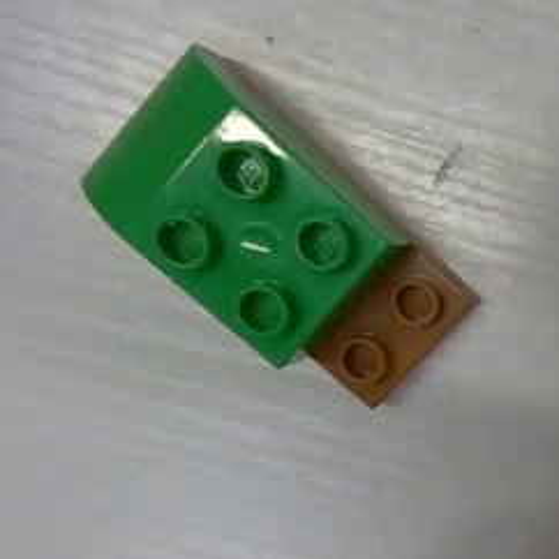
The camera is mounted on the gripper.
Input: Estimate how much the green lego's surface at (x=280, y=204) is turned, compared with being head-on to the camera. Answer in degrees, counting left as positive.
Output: 18
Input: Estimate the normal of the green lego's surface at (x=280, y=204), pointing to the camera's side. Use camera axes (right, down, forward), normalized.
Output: [-0.31, 0.05, -0.95]
